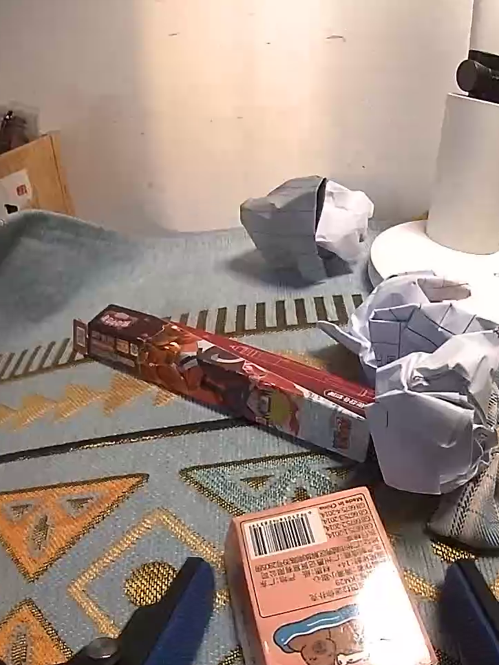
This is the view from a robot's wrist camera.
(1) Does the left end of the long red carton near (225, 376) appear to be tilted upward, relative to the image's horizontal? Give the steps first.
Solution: Ends: left (76, 323); right (374, 433)
Result: yep
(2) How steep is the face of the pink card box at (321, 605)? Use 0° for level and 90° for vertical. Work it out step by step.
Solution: Normal (right, down, forward): x=-0.10, y=-0.81, z=-0.57
Up: x=-0.12, y=-0.81, z=-0.57
Result: 1 degree
